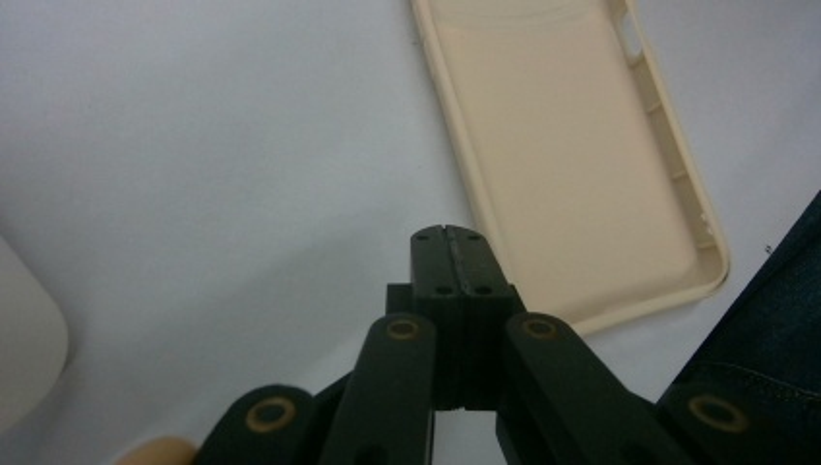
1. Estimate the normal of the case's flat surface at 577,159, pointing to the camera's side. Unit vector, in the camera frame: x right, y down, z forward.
(0.17, -0.21, -0.96)
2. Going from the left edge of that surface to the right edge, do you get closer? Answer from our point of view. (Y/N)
N
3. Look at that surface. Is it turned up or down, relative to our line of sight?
up
